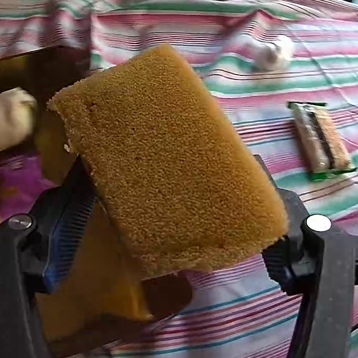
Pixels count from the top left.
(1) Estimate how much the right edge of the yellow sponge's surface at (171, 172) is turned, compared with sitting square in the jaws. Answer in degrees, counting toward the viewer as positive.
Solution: 6
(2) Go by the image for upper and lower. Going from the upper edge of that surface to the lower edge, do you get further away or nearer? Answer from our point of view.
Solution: Nearer
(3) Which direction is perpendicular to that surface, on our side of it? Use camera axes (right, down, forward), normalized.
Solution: x=-0.07, y=-0.31, z=-0.95
